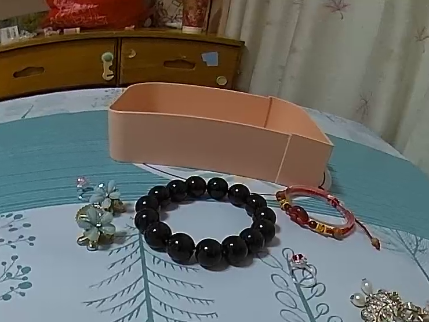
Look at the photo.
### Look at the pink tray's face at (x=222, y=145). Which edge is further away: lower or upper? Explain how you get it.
Normal (right, down, forward): (-0.01, 0.42, -0.91)
Result: The lower edge.

